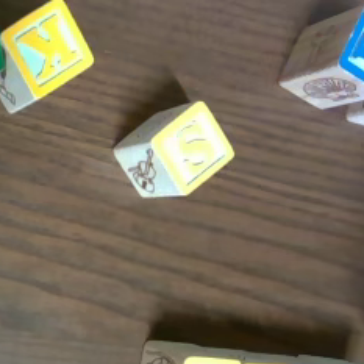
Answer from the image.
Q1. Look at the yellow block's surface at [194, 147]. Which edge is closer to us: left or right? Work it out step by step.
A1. Normal (right, down, forward): x=0.60, y=-0.02, z=-0.80
Result: the left edge

